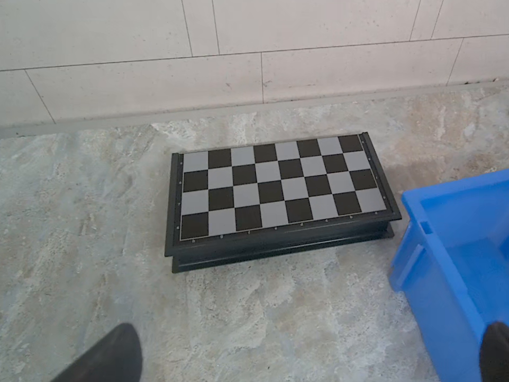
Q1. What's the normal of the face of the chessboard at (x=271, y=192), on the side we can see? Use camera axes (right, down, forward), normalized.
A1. x=-0.08, y=-0.57, z=-0.82

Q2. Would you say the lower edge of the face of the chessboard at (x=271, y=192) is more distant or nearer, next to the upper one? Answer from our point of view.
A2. nearer

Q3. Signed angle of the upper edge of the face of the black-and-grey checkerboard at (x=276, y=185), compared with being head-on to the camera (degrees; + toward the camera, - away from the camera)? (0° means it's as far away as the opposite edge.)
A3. -35

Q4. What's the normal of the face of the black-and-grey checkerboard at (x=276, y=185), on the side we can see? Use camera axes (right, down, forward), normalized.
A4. x=-0.08, y=-0.56, z=-0.82

